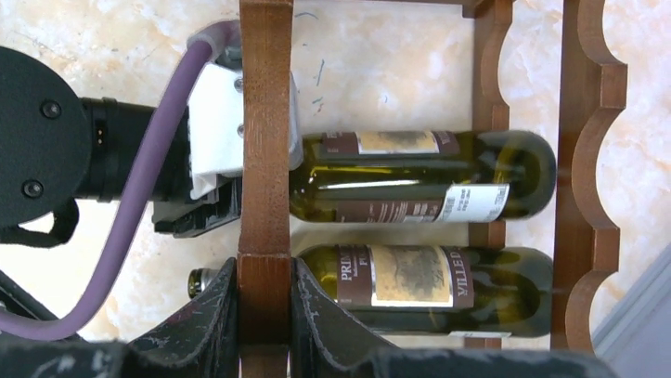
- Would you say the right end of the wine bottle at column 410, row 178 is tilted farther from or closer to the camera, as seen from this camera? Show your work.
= Ends: right column 556, row 175; left column 288, row 181
Axis, left to right (right, down, forward): x=1.00, y=-0.02, z=0.08
Result: farther
